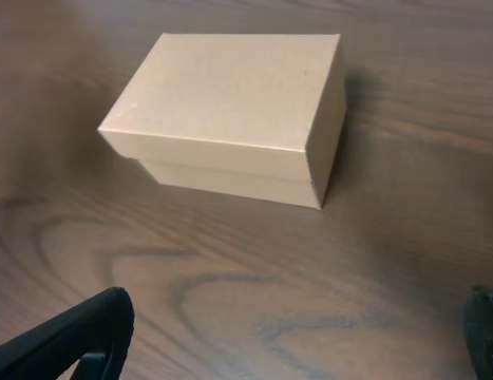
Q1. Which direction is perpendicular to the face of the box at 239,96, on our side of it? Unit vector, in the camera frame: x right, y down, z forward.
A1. x=-0.30, y=-0.50, z=-0.81

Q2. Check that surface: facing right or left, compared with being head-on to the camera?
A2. Left.

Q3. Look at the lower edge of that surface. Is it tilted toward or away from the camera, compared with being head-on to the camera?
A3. Toward.

